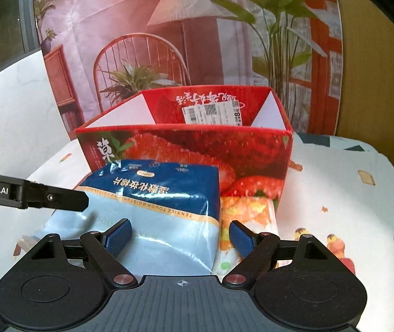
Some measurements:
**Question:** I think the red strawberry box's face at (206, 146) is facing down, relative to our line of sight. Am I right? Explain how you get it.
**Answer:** Normal (right, down, forward): [-0.28, 0.56, -0.78]
Result: Yes

